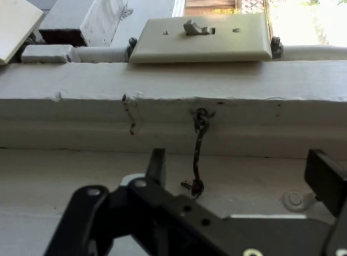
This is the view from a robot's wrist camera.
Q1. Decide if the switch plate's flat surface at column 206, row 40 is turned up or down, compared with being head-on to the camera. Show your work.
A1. Normal (right, down, forward): (-0.16, -0.60, -0.78)
Result: up

